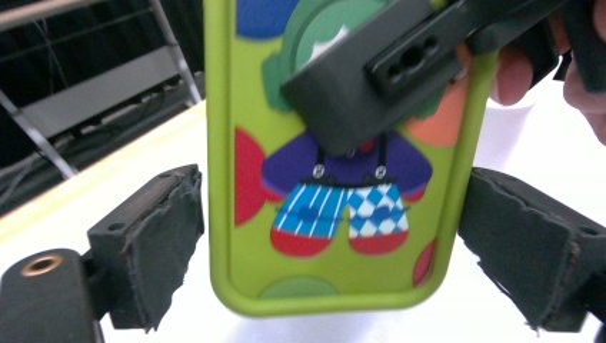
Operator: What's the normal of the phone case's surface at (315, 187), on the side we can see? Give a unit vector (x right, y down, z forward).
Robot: [0.13, 0.29, -0.95]
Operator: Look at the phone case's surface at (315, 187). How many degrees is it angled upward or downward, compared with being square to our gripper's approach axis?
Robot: 0 deg
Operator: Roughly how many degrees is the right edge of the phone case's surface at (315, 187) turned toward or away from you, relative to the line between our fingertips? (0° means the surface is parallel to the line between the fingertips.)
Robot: Away from me by 7 deg
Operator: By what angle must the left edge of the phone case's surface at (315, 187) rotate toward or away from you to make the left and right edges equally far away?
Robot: Turn it away from me by 10 deg
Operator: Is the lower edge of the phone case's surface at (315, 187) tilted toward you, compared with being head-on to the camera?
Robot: Nope
